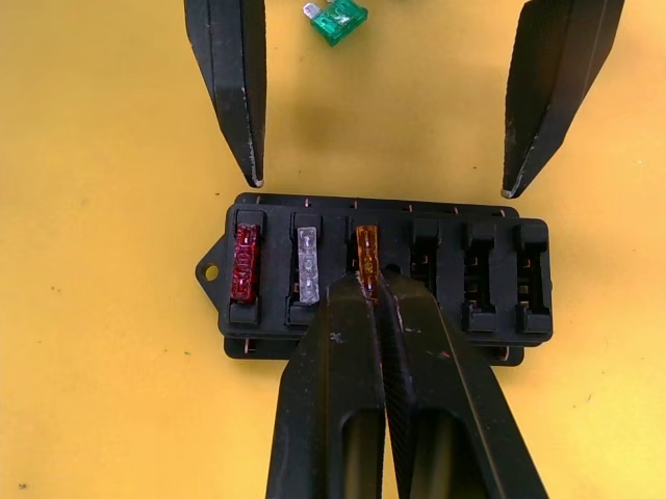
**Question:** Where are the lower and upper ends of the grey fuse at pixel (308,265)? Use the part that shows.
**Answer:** (309,304) and (306,227)

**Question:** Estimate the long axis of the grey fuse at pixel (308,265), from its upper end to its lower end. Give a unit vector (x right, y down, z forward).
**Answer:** (0.04, 0.99, -0.11)

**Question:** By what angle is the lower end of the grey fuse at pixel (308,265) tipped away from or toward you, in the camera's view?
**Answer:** toward me by 4°

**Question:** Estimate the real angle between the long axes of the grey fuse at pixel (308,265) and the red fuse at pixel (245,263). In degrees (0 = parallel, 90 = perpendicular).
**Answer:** 5°

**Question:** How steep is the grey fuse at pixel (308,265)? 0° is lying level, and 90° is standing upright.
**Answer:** 4°

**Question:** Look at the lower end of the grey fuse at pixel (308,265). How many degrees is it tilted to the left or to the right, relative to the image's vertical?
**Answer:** to the right by 2°

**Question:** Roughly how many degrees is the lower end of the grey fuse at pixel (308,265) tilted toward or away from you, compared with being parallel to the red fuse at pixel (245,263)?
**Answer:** away from me by 1°

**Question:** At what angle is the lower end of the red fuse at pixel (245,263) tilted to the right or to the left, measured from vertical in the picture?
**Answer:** to the left by 4°

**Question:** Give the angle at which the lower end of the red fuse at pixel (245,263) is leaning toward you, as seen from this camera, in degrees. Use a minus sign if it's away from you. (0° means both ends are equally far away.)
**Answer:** 5

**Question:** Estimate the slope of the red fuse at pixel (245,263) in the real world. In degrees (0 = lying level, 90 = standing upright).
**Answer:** 3°

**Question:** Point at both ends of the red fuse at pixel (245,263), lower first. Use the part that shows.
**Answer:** (242,302) and (247,224)

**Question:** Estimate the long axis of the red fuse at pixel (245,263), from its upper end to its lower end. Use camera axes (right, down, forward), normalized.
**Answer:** (-0.03, 0.99, -0.14)

